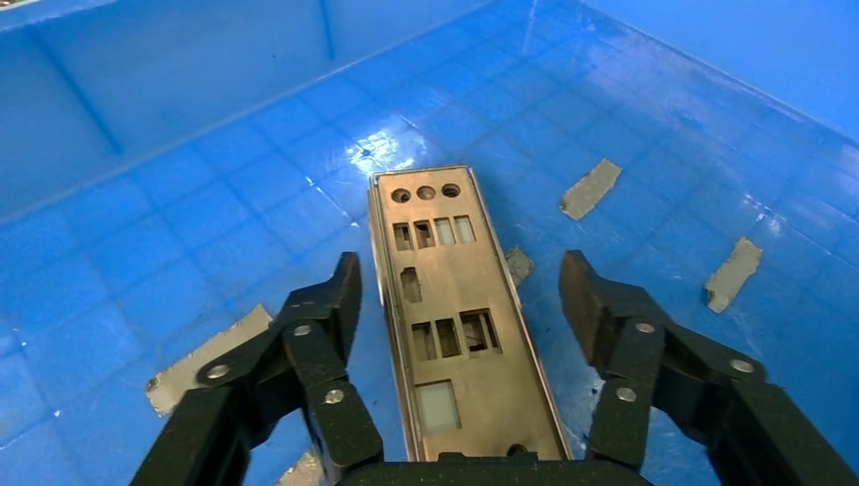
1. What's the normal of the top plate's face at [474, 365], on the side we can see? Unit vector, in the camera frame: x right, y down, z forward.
x=0.01, y=-0.59, z=-0.81
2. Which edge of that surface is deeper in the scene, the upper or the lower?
upper
